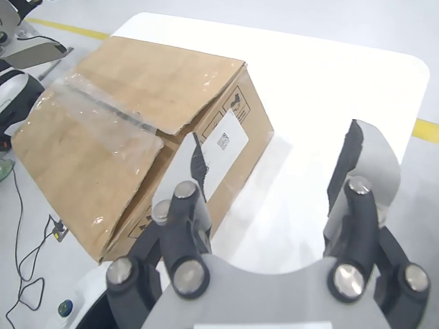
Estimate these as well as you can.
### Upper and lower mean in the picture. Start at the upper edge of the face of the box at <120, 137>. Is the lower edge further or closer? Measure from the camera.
closer

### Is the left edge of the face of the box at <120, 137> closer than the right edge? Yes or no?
no

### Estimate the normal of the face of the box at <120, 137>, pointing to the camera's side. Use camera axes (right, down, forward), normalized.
x=-0.44, y=-0.37, z=-0.82

